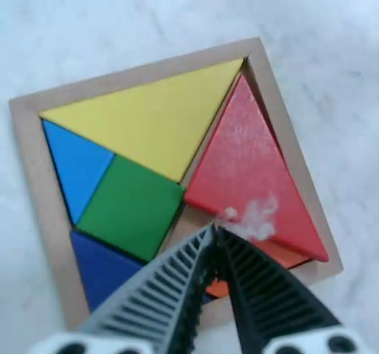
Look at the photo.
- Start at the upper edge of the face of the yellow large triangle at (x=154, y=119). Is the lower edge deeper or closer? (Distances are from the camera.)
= Closer
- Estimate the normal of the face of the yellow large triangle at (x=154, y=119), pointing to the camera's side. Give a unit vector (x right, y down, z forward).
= (-0.02, -0.15, -0.99)
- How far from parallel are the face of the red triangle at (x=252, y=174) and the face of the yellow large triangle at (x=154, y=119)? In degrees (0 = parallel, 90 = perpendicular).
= 6 degrees
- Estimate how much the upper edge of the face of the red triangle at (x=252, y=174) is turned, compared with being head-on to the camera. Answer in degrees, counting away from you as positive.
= 15
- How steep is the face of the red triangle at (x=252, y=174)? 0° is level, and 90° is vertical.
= 6 degrees
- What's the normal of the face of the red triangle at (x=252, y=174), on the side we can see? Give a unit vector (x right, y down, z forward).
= (0.02, -0.24, -0.97)
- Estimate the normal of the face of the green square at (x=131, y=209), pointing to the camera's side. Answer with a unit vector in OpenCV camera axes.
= (-0.02, -0.16, -0.99)
